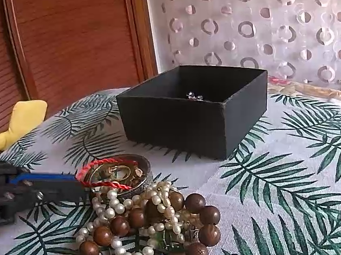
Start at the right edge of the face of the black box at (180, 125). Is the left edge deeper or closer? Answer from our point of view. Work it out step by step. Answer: Normal (right, down, forward): x=-0.57, y=0.46, z=-0.68
Result: Deeper.
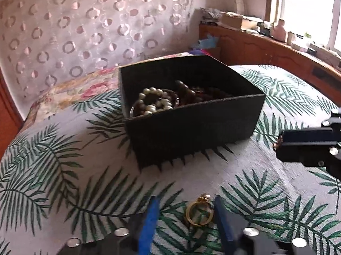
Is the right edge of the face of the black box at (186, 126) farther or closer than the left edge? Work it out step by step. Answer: Normal (right, down, forward): x=0.30, y=0.61, z=-0.73
Result: Farther.
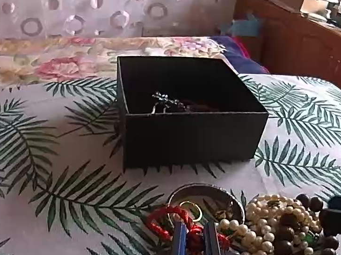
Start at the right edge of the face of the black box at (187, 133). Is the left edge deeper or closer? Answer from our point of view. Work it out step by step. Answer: Normal (right, down, forward): x=0.20, y=0.59, z=-0.79
Result: Closer.
